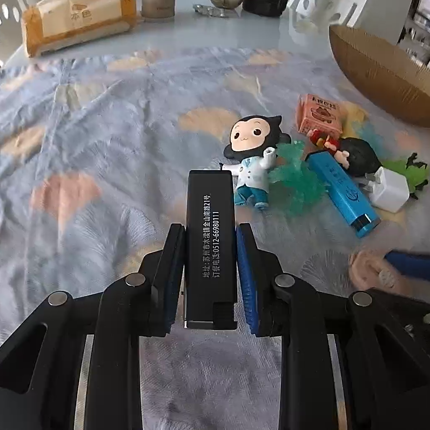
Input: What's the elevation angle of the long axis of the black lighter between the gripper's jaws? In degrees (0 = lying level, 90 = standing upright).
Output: 4 deg
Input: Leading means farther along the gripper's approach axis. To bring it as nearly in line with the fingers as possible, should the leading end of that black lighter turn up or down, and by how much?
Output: turn it 36 deg down
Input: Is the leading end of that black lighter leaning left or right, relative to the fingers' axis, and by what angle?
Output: 1 deg right
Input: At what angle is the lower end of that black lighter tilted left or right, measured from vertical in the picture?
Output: 0 deg
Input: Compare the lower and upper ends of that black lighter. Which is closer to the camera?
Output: lower
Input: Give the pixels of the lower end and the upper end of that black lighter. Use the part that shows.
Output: <211, 330> and <211, 169>
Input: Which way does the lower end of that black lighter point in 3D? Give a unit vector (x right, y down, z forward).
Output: x=0.01, y=0.88, z=-0.47
